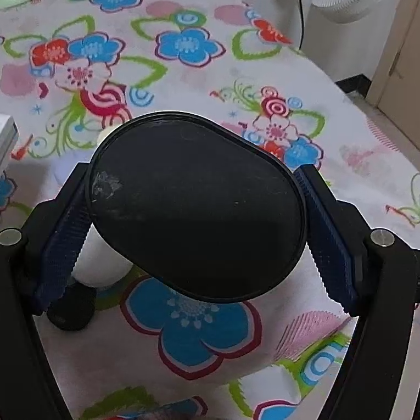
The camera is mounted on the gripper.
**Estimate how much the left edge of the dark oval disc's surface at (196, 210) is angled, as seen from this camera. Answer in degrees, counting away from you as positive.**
-2

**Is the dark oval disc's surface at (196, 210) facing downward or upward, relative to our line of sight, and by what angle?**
6 deg up

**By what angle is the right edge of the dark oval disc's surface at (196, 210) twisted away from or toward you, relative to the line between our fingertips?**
1 deg away

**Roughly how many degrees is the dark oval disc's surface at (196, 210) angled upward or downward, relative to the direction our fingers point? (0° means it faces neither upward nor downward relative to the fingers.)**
43 deg up

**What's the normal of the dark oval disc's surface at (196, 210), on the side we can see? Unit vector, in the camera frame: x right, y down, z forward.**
(0.06, -0.11, -0.99)

